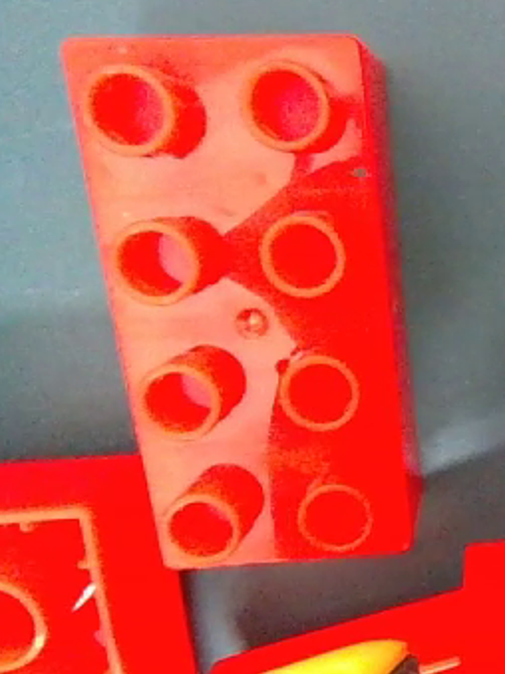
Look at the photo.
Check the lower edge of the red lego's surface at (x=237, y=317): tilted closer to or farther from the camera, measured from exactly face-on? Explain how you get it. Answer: Normal (right, down, forward): [-0.29, 0.18, -0.94]
Result: Farther.
